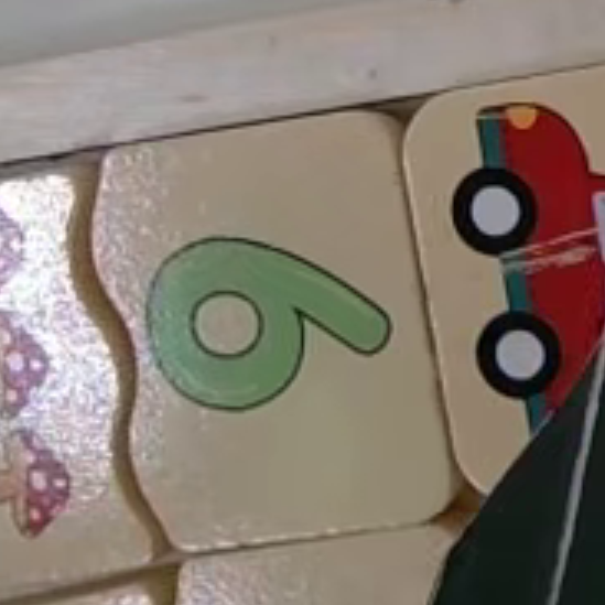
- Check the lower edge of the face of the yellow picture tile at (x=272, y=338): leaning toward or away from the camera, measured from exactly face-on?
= Away from the camera.
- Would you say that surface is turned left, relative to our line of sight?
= Yes.
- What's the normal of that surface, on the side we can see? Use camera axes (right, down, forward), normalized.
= (-0.42, 0.16, -0.89)
